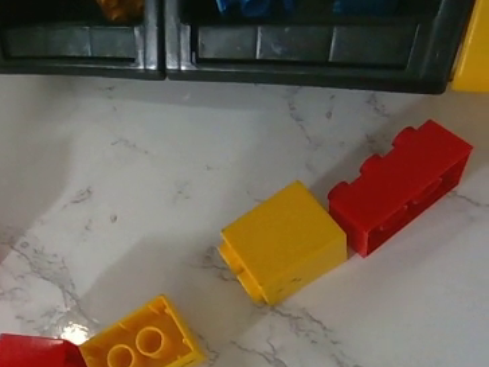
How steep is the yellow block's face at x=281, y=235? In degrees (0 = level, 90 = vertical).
1°
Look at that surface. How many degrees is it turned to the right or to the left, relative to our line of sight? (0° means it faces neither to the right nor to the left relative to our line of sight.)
left by 6°
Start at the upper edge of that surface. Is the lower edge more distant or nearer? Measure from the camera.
nearer
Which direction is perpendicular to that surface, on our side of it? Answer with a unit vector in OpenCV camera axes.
[-0.17, -0.43, -0.89]
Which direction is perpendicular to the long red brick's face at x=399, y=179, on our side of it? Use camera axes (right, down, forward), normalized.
[-0.17, -0.42, -0.89]
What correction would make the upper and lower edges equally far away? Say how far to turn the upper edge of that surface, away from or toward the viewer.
turn it toward the viewer by 25°
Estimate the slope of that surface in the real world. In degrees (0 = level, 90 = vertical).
1°
